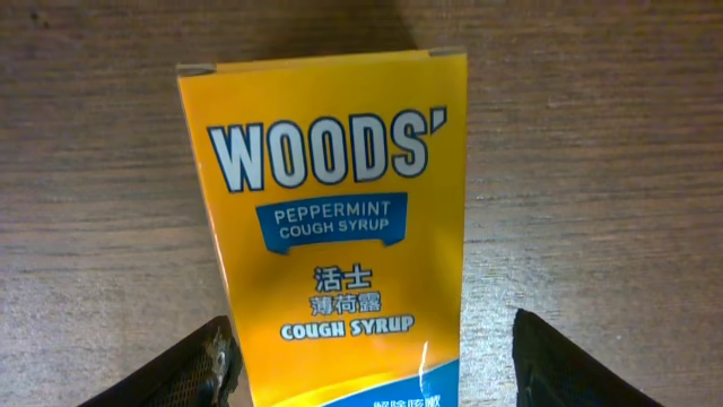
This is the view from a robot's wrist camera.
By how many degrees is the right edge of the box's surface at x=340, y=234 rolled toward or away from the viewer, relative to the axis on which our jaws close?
Away from the viewer by 4 deg
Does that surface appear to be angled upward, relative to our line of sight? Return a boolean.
False
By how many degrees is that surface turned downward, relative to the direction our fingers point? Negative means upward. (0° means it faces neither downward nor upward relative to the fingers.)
-6
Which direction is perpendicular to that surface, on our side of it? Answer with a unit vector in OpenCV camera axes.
x=0.07, y=0.31, z=-0.95
